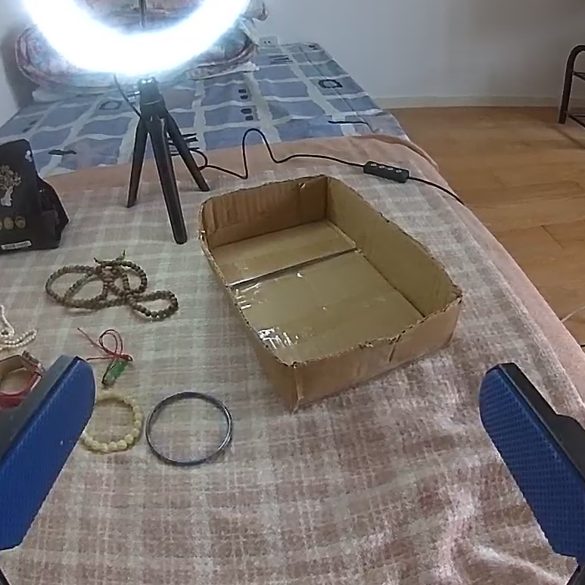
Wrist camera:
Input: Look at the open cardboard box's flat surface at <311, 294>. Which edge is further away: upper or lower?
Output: upper
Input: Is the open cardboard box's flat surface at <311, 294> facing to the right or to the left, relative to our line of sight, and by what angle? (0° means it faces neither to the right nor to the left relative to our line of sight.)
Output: 2° left
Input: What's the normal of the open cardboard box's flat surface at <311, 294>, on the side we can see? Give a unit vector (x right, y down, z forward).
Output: x=-0.04, y=-0.76, z=-0.65
